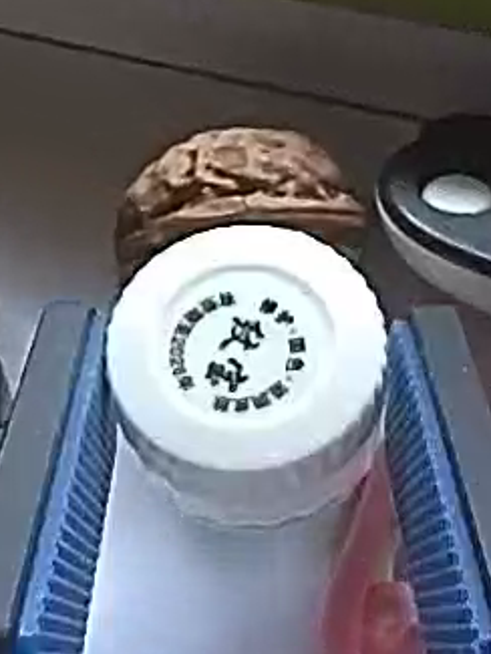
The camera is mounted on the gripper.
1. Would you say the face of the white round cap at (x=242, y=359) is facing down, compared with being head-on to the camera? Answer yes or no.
No.
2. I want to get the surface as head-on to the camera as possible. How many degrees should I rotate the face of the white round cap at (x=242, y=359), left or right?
Turn it 5° right.
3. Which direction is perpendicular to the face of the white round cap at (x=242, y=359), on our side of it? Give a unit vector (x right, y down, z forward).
(-0.08, -0.40, -0.91)
